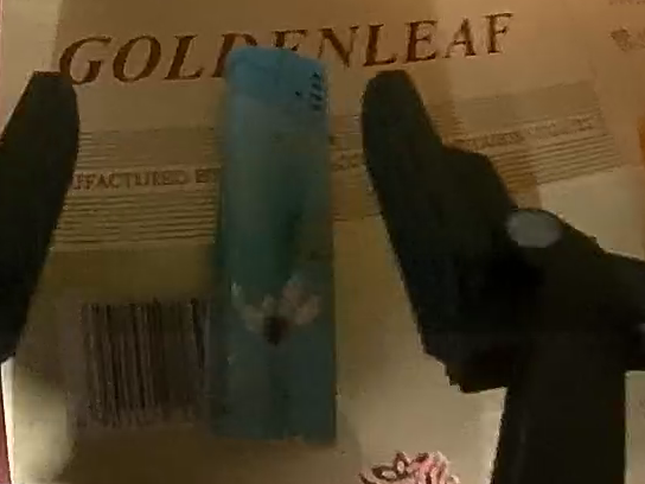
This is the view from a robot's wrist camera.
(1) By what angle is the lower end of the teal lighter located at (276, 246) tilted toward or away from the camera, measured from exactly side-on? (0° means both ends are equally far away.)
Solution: 8° toward.
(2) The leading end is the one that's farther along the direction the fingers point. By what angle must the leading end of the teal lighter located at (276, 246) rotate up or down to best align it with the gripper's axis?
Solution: Turn it 40° down.
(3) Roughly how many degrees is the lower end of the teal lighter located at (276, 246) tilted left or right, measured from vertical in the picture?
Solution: 1° left.
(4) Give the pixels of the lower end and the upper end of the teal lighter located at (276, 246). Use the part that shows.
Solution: (270, 444) and (280, 45)
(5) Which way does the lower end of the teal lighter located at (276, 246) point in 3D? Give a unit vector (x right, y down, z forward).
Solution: [0.01, 0.99, -0.14]
